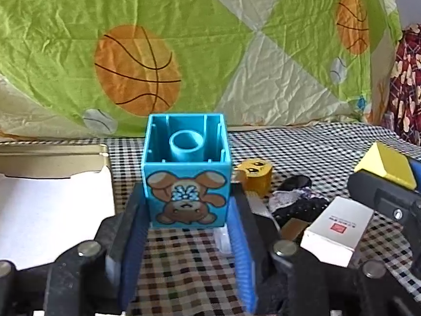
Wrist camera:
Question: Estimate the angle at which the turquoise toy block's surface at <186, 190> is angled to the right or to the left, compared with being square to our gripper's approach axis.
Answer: to the left by 1 degree

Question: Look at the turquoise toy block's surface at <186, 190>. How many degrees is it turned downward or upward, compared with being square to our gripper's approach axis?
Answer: downward by 14 degrees

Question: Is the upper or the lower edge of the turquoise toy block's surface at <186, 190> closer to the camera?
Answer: the upper edge

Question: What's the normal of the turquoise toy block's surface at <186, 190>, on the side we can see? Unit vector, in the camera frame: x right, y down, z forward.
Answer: (0.06, 0.61, -0.79)

